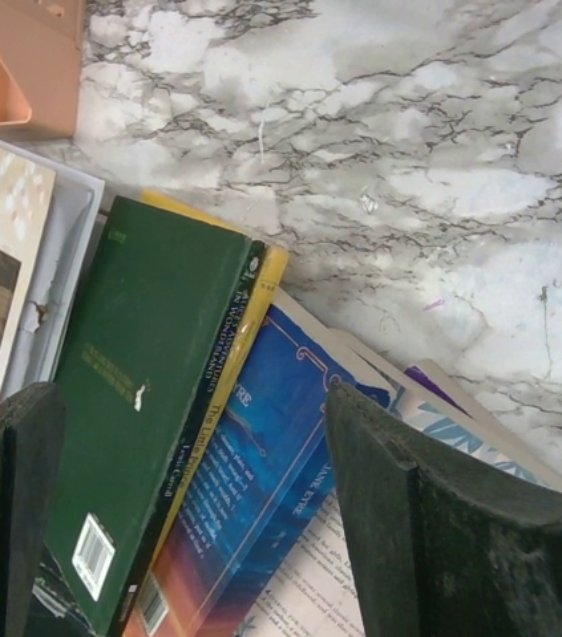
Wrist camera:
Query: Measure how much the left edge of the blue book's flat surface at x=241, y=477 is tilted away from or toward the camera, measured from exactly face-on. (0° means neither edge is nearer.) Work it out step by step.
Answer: Normal (right, down, forward): [-0.69, -0.21, -0.70]
Result: away from the camera by 47°
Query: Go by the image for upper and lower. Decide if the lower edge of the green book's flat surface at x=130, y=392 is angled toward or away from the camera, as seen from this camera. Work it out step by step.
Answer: Normal (right, down, forward): [-0.68, -0.21, -0.70]
Result: toward the camera
